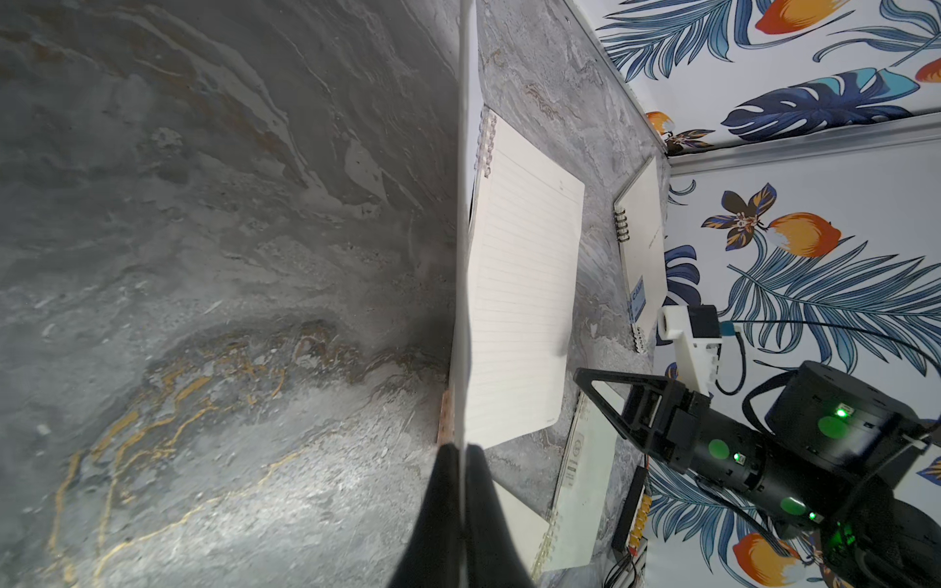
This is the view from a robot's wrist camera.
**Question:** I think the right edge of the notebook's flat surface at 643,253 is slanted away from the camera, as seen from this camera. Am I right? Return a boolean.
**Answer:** true

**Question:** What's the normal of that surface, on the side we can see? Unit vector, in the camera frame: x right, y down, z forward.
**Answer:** (0.72, 0.09, -0.69)

